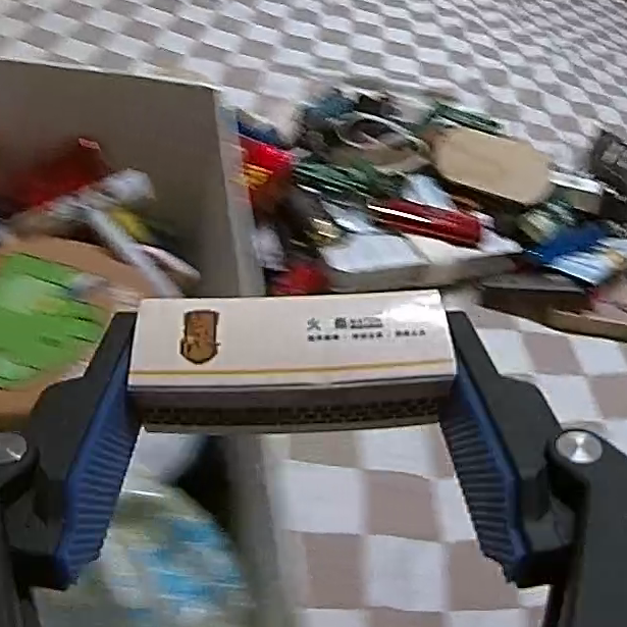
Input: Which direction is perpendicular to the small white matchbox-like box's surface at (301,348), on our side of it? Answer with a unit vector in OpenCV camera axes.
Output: (0.05, -0.53, -0.84)
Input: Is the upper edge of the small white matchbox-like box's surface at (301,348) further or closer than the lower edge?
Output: further
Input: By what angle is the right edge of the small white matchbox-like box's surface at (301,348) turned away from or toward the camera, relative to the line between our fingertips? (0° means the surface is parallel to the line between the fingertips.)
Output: 0°
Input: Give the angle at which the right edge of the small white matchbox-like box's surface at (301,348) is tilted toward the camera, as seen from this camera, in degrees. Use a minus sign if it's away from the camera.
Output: -2
